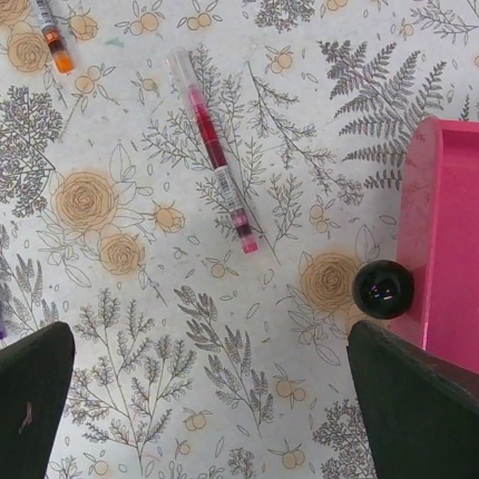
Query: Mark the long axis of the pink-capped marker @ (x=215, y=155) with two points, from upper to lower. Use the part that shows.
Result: (x=175, y=50) and (x=252, y=252)
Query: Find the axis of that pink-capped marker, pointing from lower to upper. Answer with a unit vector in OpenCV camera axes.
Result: x=-0.36, y=-0.93, z=0.09
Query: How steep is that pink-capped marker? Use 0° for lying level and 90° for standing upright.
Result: 2 degrees.
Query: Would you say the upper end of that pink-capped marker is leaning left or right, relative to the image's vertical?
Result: Left.
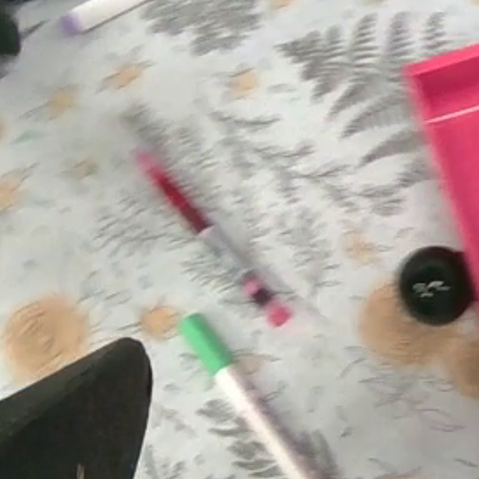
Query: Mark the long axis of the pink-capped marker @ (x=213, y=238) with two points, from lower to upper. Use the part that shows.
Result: (x=287, y=320) and (x=136, y=153)
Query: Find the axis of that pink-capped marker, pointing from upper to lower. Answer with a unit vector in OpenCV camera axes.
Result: x=0.63, y=0.70, z=-0.33
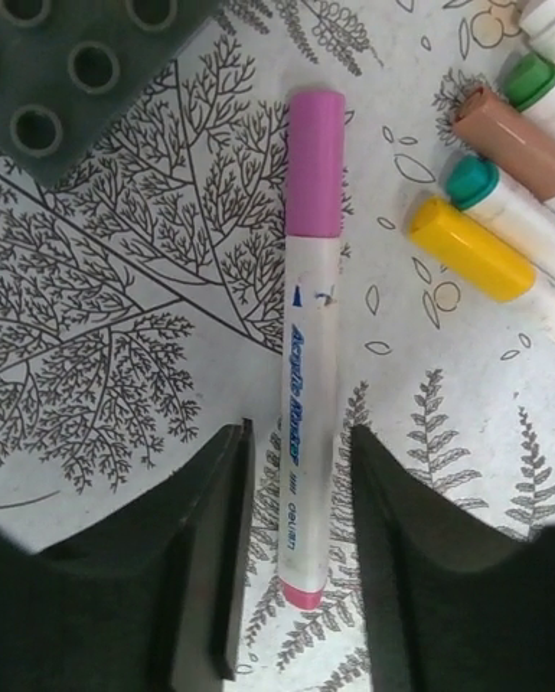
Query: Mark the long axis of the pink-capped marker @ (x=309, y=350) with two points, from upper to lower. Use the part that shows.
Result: (x=317, y=89) and (x=302, y=610)
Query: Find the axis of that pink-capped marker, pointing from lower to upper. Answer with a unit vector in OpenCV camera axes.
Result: x=0.02, y=-0.98, z=-0.22
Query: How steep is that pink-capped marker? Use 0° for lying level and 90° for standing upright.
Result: 0 degrees.
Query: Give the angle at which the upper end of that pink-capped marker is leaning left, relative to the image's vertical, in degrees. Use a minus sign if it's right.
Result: -2
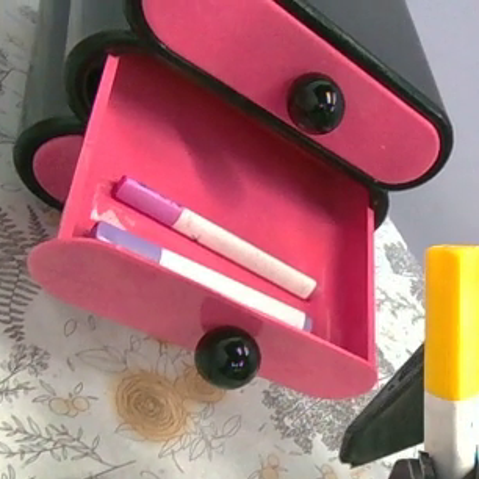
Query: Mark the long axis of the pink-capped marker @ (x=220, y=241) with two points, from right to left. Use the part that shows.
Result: (x=313, y=292) and (x=115, y=183)
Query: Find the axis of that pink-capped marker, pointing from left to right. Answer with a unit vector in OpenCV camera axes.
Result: x=0.83, y=0.46, z=0.32
